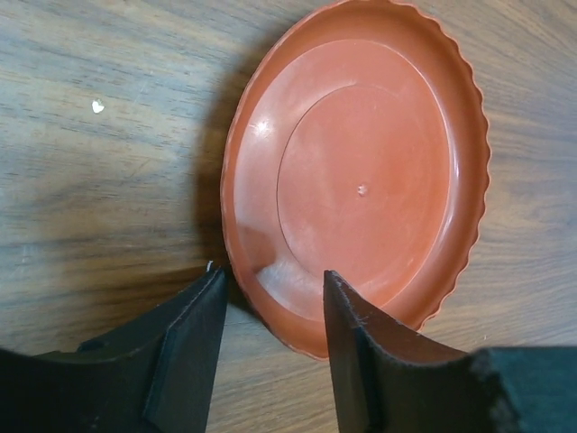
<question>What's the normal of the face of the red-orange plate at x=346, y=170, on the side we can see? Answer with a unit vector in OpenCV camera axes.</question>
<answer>[0.49, 0.16, -0.86]</answer>
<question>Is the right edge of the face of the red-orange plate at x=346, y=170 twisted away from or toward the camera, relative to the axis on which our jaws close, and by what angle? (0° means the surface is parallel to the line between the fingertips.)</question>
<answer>Away by 29°</answer>
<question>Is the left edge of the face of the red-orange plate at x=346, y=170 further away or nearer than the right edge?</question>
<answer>Nearer</answer>
